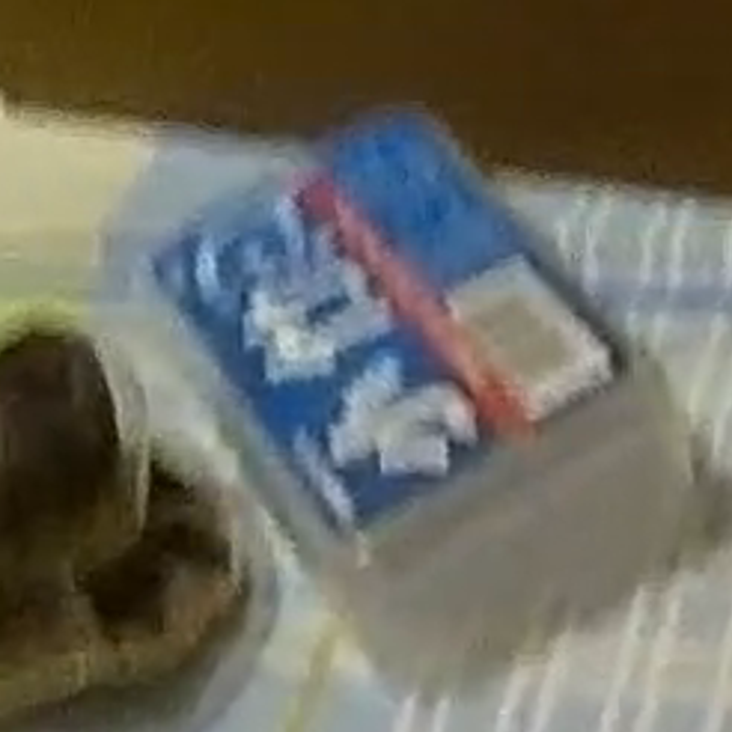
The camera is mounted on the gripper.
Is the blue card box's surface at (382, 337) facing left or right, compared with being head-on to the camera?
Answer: left
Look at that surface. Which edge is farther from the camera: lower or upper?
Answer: upper
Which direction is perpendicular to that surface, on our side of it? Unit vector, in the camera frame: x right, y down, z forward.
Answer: x=-0.28, y=-0.68, z=-0.68
